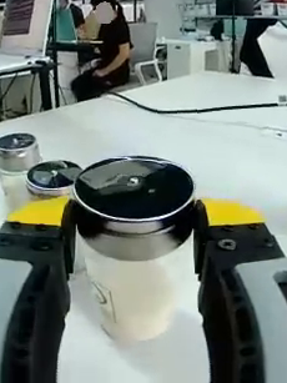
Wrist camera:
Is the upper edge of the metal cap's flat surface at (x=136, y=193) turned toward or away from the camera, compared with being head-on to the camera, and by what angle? 56 deg away
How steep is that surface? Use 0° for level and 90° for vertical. 1 deg
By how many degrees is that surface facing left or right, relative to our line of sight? 1 deg left
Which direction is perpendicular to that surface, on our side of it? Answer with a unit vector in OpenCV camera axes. [0.00, -0.83, -0.56]
